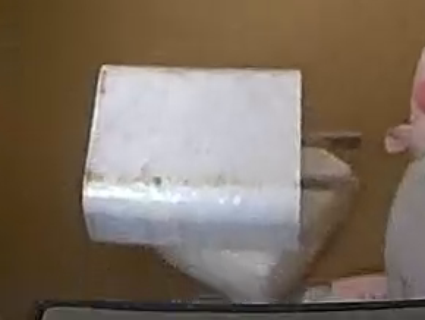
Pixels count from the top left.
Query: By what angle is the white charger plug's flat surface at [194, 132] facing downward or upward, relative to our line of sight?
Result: 30° up
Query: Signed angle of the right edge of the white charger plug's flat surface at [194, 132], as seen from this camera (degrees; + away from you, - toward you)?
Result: -3
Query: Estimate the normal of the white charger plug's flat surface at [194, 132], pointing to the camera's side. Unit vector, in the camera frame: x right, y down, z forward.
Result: [-0.03, -0.48, -0.88]
